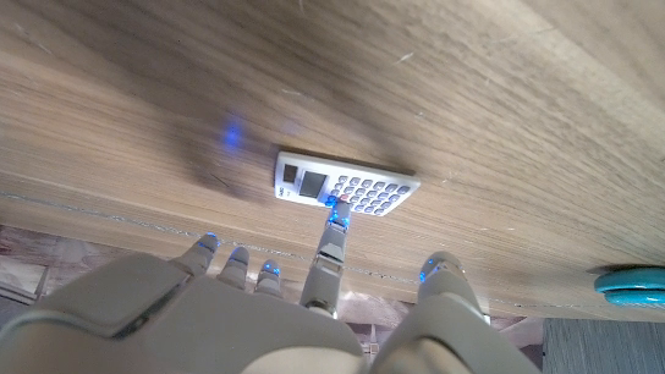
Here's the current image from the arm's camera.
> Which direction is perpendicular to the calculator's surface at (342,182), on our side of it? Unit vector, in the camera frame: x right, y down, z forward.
x=-0.10, y=0.85, z=-0.52
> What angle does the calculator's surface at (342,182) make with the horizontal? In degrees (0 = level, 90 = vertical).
6°
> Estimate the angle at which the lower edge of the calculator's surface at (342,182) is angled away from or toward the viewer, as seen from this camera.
58° away from the viewer
